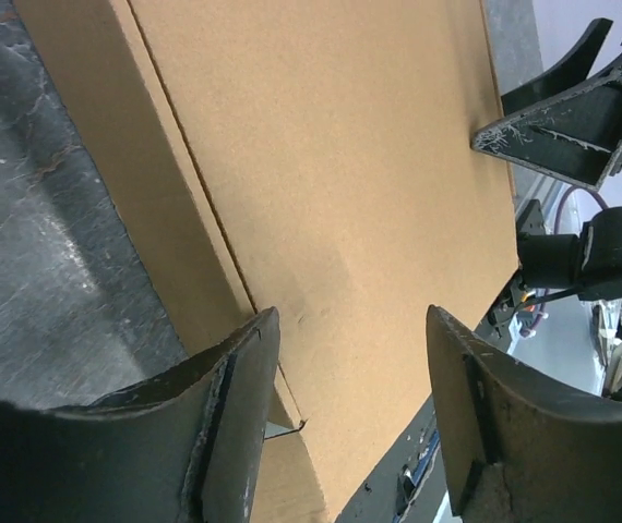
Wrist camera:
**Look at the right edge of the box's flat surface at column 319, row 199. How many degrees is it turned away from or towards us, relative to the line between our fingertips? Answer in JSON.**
{"direction": "away", "degrees": 50}

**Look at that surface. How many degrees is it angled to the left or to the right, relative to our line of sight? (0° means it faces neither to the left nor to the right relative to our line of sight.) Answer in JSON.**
{"direction": "right", "degrees": 46}

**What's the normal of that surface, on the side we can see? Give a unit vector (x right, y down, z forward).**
(0.70, 0.00, -0.71)

